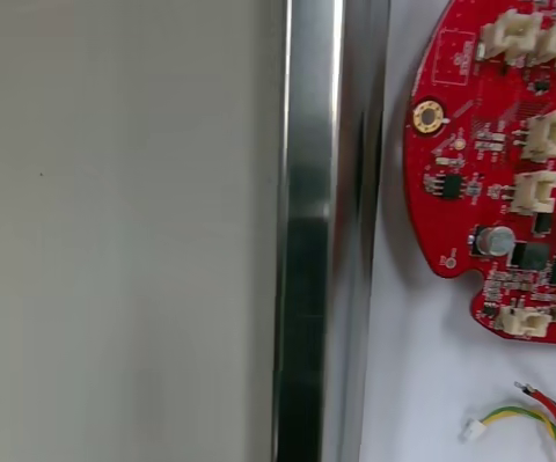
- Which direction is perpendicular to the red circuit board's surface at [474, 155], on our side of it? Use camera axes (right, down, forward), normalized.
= x=-0.03, y=0.01, z=-1.00
